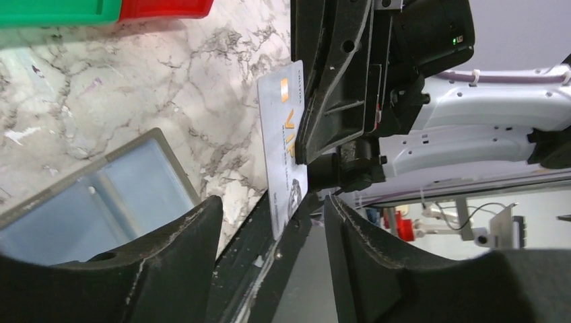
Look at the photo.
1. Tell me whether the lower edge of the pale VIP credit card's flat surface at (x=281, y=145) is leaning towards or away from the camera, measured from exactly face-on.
away from the camera
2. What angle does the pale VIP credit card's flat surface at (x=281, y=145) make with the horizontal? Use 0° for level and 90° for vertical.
17 degrees
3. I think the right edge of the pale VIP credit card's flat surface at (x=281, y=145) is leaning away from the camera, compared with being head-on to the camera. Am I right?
yes
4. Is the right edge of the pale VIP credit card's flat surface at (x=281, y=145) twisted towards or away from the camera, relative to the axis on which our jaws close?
away from the camera
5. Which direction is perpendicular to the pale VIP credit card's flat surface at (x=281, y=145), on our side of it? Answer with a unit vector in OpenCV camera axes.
x=0.91, y=0.11, z=-0.39
